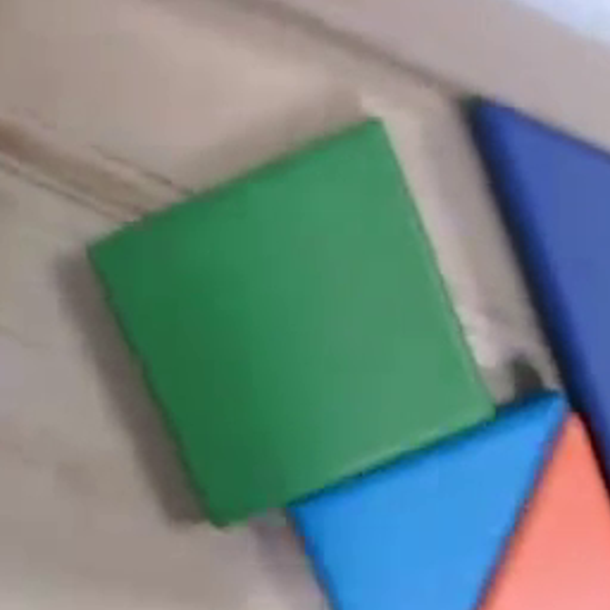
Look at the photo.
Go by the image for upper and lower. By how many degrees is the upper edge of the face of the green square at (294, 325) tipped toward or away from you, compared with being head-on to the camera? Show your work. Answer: Normal (right, down, forward): (0.00, 0.00, -1.00)
Result: 1 deg toward me.
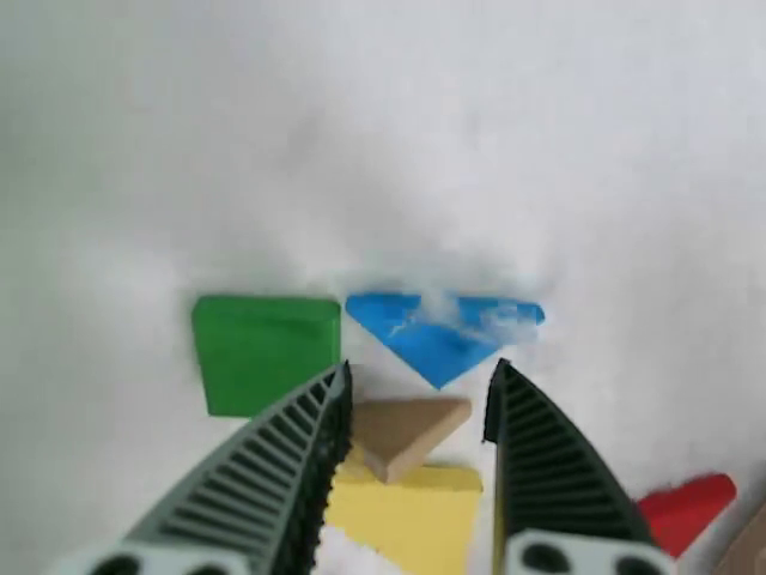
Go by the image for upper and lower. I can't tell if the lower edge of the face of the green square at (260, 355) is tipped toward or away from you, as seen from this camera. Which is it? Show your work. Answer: Normal (right, down, forward): (-0.02, 0.52, -0.85)
Result: Away from me.
